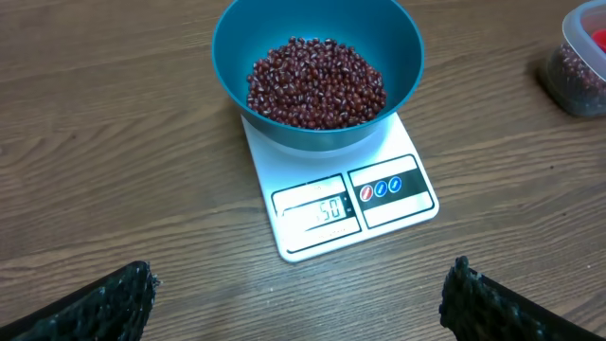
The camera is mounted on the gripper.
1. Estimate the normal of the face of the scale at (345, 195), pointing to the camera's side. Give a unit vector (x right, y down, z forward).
x=0.06, y=-0.32, z=-0.94
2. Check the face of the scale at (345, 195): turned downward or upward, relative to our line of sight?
Up.
